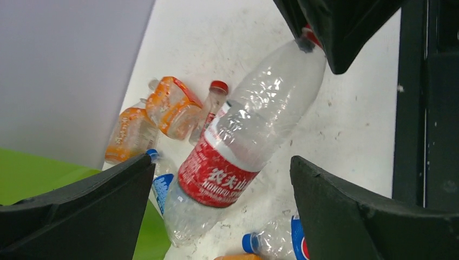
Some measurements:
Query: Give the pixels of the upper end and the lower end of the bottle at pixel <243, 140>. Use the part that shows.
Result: <314, 35> and <171, 243>
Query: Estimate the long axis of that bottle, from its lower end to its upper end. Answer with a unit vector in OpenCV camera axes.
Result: (0.56, -0.82, -0.11)
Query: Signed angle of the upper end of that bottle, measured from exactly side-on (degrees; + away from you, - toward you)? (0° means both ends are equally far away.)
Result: -8
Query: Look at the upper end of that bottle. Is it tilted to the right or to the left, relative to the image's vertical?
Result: Right.
